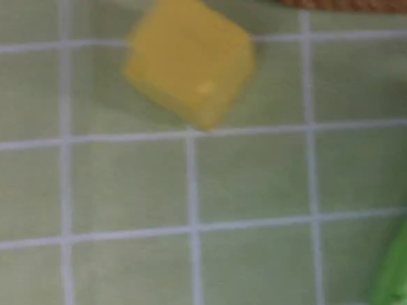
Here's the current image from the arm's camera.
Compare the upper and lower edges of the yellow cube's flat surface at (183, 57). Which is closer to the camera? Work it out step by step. Normal (right, down, forward): x=-0.12, y=-0.21, z=-0.97
Result: the lower edge
